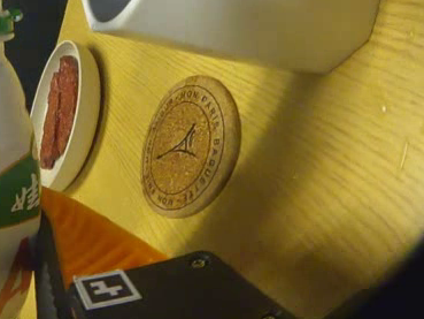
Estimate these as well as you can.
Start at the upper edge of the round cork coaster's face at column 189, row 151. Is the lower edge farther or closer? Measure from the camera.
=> Closer.
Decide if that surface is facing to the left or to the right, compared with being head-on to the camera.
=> Left.
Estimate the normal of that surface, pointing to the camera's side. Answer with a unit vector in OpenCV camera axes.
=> [-0.80, -0.10, -0.60]
